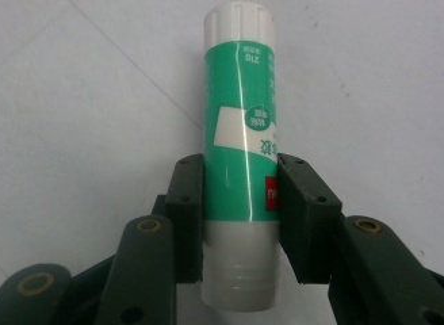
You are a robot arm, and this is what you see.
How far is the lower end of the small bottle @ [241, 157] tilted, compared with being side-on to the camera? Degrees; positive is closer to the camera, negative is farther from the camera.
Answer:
6
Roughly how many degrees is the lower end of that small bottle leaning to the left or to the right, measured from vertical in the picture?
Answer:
1 degree right.
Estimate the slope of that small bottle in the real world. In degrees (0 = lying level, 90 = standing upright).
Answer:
3 degrees.
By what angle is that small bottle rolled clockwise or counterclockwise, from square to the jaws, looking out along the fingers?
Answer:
1 degree CCW.
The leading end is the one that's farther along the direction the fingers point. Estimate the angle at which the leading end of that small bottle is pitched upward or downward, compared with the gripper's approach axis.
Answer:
68 degrees up.
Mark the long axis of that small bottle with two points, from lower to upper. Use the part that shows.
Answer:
[245, 310] and [237, 1]
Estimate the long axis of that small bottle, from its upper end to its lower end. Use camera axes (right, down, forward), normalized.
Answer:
[0.02, 1.00, -0.07]
